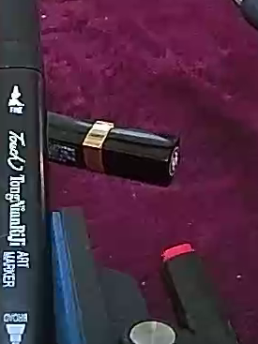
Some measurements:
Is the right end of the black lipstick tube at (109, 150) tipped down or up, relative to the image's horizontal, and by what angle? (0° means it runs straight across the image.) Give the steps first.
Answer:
Ends: right (177, 165); left (42, 134)
Result: down by 13 degrees
